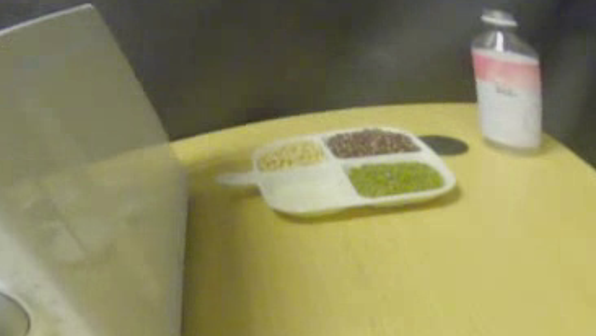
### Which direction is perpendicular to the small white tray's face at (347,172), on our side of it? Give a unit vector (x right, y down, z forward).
x=-0.19, y=-0.86, z=-0.47

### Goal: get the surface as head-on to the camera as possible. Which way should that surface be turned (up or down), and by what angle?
Turn it down by 60°

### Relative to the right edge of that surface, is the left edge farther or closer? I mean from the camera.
Farther

